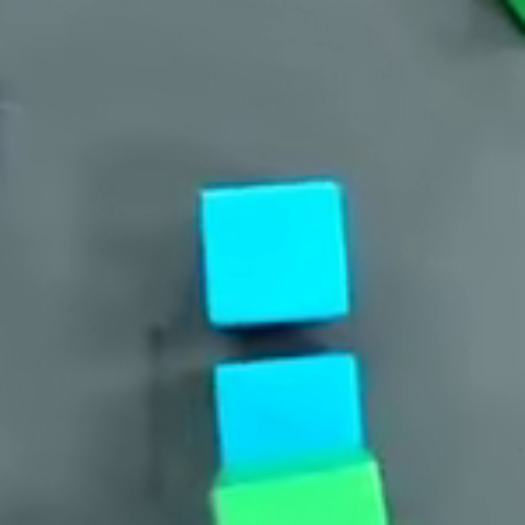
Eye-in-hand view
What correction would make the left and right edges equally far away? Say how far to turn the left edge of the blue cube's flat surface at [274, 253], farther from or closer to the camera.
turn it 1 degree farther from the camera

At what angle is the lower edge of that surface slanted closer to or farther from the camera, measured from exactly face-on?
8 degrees closer

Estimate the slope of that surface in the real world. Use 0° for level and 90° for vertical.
0 degrees

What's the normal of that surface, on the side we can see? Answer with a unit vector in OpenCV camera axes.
(0.00, -0.14, -0.99)

